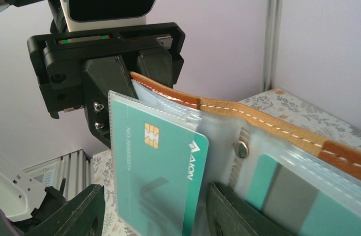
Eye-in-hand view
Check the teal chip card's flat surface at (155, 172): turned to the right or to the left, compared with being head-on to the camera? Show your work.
Normal (right, down, forward): [-0.56, 0.26, -0.79]
Result: Left.
